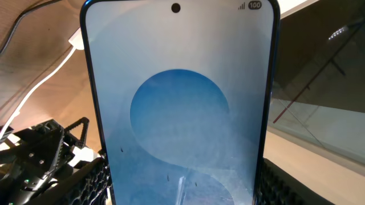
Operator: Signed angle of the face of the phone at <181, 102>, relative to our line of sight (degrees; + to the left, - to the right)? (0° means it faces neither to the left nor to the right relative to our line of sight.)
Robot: 3
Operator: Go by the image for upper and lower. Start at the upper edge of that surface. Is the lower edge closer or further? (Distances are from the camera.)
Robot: Further
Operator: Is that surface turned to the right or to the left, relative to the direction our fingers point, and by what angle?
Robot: 2 deg left
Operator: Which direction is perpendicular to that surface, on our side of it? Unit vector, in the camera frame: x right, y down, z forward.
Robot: [-0.05, 0.27, -0.96]
